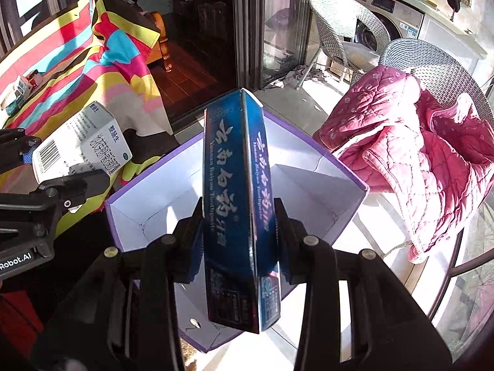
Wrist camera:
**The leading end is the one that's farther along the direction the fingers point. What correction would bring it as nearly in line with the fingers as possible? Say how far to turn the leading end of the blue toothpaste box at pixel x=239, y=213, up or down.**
turn it 49° down

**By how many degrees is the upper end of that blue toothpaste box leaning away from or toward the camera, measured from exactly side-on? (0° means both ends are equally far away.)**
14° away

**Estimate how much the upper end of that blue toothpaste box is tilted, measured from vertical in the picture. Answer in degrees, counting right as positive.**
-4

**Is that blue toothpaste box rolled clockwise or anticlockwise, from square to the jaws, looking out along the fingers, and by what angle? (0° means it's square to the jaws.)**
5° anticlockwise

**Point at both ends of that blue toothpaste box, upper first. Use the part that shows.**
x=232, y=89 and x=247, y=333

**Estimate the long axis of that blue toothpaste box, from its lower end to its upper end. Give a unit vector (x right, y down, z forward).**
x=-0.07, y=-0.95, z=0.29

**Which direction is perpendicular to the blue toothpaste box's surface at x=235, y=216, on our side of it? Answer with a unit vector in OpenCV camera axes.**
x=-0.50, y=-0.22, z=-0.83

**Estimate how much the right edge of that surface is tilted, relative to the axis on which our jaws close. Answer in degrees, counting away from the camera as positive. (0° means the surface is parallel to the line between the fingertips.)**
-32

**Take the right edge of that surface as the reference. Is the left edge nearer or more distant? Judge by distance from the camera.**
more distant

